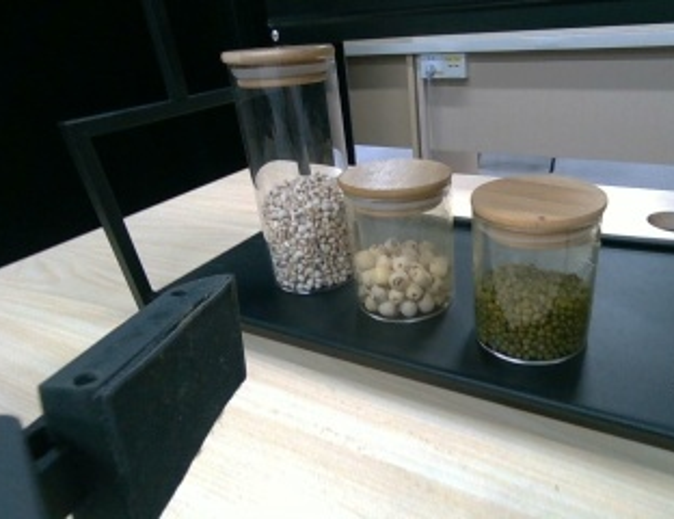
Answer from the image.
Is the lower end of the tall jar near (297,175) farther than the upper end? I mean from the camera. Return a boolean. true
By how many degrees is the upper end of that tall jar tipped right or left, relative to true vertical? right by 2°
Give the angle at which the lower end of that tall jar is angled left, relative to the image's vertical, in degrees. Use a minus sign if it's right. -7
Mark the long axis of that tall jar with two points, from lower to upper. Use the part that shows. (312,293) and (281,46)
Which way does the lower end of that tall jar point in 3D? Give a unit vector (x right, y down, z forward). (0.08, 0.88, 0.46)
